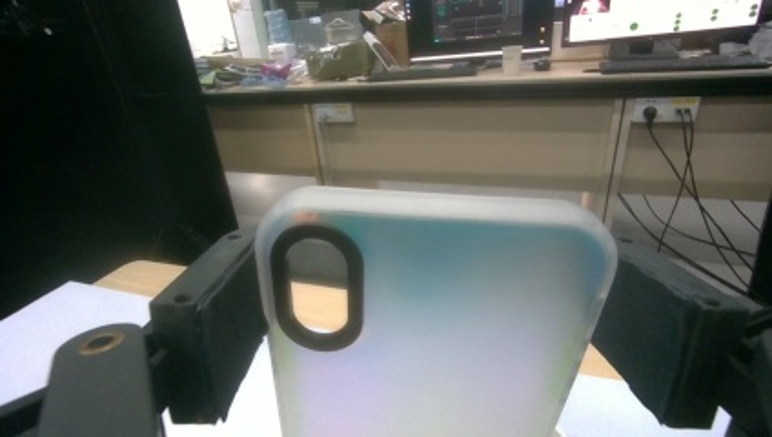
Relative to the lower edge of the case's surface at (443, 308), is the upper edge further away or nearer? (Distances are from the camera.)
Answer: Nearer
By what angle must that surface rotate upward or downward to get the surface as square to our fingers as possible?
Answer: Turn it up by 6°
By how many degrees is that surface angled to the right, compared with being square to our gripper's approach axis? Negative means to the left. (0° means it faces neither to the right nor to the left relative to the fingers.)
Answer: -3
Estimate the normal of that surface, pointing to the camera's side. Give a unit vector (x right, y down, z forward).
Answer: x=-0.04, y=0.41, z=-0.91
